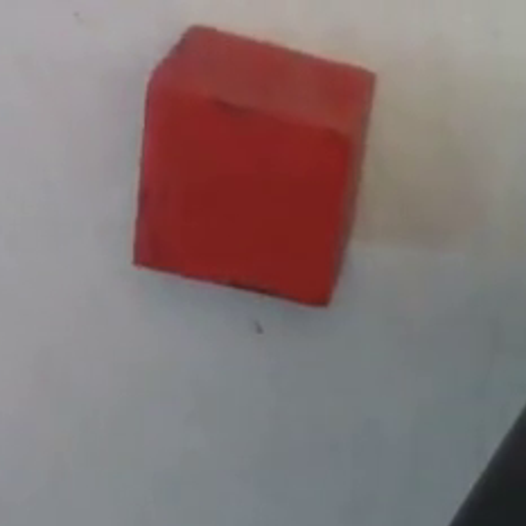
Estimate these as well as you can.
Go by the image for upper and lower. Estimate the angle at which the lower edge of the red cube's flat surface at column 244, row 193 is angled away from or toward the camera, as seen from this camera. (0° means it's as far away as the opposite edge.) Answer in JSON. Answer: {"direction": "away", "degrees": 22}
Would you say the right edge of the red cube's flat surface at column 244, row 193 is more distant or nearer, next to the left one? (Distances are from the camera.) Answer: nearer
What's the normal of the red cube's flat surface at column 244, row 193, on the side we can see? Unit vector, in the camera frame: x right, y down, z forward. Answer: [-0.17, 0.41, -0.90]
